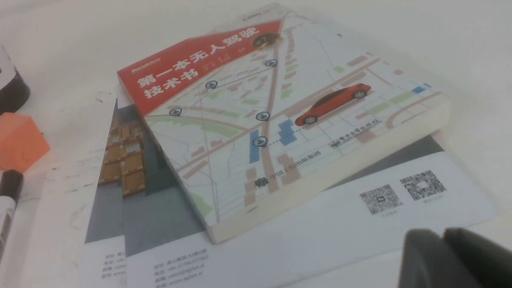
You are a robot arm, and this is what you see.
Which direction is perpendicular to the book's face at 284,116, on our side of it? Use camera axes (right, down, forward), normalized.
(-0.20, -0.80, -0.56)
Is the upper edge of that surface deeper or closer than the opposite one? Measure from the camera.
deeper
